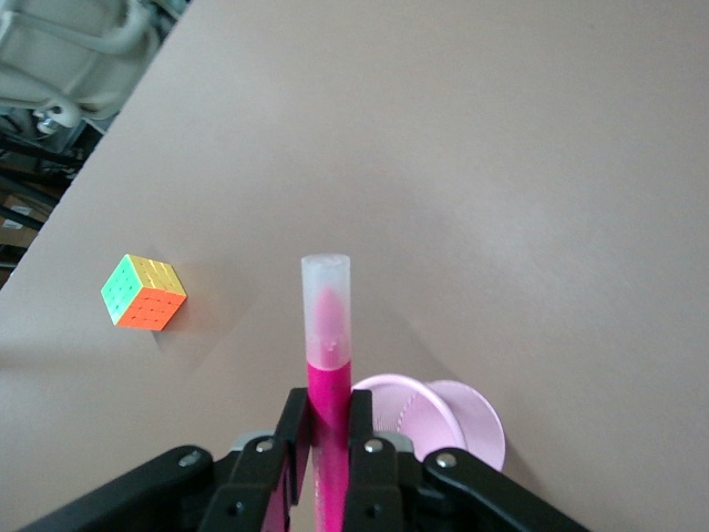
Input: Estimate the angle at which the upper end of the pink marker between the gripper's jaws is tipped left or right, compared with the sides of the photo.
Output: left by 2 degrees
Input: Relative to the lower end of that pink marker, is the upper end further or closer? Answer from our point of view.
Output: closer
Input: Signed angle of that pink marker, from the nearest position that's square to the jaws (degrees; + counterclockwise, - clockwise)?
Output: 0
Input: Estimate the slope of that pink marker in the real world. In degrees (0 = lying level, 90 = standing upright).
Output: 25 degrees
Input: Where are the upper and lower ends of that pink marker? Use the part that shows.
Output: column 325, row 255 and column 334, row 531
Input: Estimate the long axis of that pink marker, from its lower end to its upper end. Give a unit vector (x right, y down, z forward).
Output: x=-0.01, y=-0.97, z=-0.26
